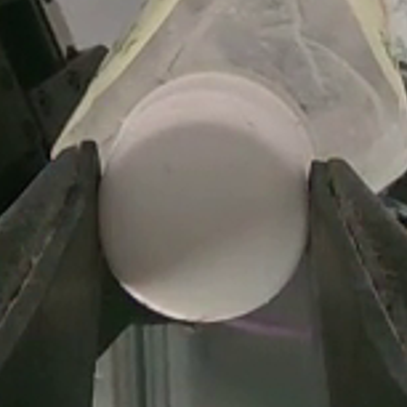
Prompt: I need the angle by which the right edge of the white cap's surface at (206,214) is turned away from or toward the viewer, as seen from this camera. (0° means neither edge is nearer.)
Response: 1 degree toward

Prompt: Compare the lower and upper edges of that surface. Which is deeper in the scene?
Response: Lower

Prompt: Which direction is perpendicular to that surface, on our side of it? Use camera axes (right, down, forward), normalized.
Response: x=-0.01, y=0.36, z=-0.93

